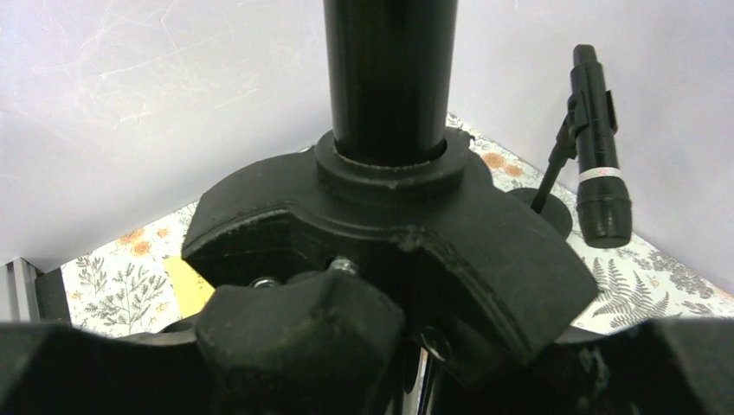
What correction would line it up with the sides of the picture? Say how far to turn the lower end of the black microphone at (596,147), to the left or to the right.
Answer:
Turn it left by 8°
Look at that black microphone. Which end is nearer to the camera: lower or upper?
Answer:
Lower
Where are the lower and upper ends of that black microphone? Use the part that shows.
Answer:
(609,247) and (581,44)
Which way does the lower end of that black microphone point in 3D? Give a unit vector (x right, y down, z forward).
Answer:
[-0.13, 0.91, -0.39]
